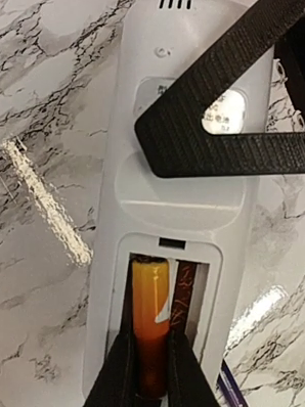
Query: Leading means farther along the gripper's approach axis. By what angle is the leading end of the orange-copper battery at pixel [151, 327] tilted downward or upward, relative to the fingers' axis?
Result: up by 66°
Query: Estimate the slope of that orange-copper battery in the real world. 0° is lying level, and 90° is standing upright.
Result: 18°
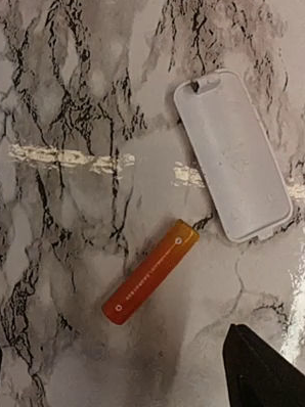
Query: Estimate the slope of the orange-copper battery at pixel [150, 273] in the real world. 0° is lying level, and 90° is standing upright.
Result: 2°
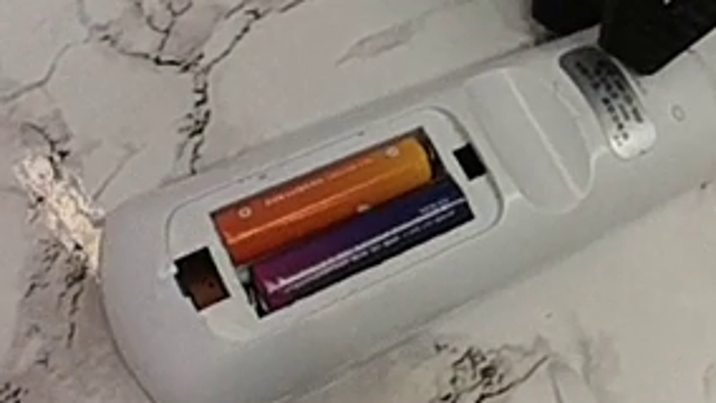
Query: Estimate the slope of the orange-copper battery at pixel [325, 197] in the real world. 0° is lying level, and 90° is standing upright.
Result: 3°
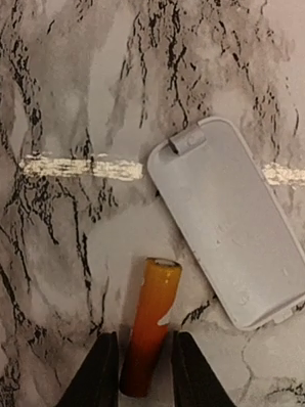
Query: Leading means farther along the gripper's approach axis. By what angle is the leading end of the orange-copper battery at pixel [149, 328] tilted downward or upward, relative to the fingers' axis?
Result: up by 68°
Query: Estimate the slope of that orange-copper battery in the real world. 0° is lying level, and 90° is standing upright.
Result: 3°
